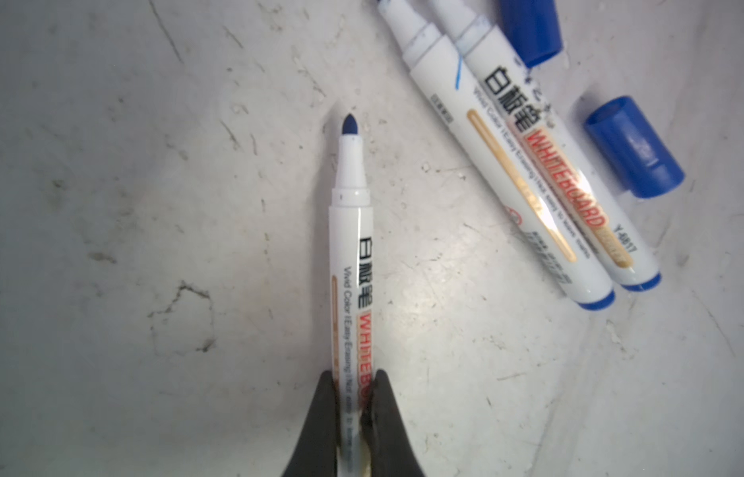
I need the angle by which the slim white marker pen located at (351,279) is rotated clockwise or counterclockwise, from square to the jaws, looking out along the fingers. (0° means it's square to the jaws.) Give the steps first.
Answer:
Ends: upper (350,114); lower (353,476)
Axis, lower to upper (right, down, forward): (0.00, -1.00, -0.09)
Fingers: (-0.07, -0.46, 0.89)
Result: 0°
